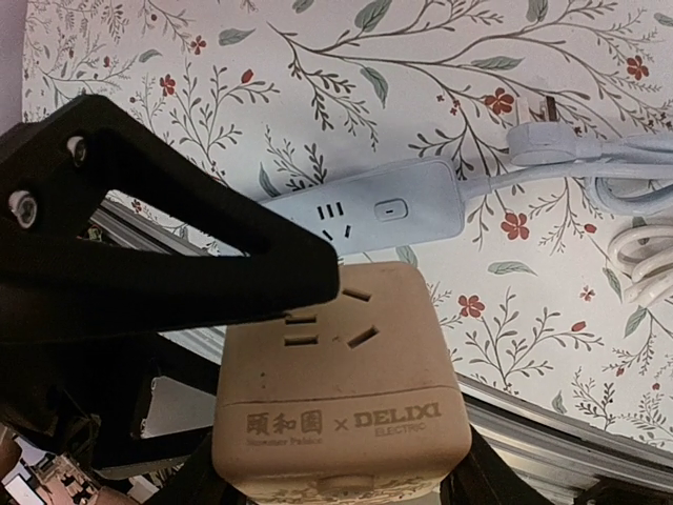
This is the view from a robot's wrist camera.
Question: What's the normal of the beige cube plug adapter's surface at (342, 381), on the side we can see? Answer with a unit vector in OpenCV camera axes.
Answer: [-0.04, -0.74, -0.67]

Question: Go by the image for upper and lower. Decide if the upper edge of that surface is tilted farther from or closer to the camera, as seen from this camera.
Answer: farther from the camera

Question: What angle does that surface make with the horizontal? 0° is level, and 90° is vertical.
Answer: 73 deg

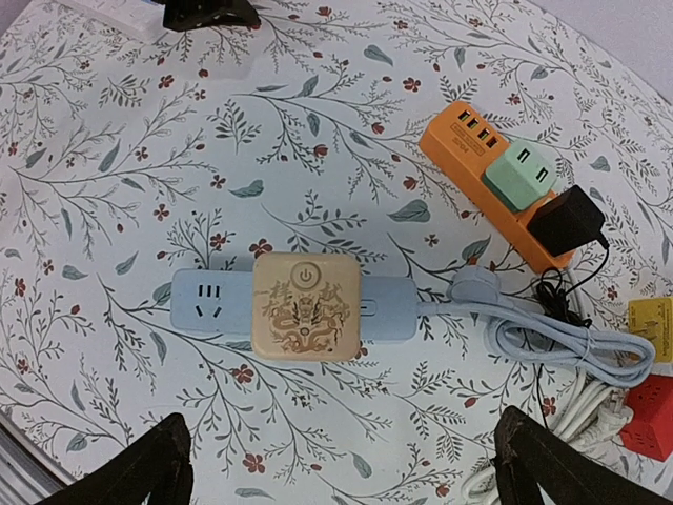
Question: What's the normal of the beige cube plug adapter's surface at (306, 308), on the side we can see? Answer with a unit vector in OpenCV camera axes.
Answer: [0.04, -0.15, -0.99]

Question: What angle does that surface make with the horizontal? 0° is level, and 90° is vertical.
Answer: 2 deg

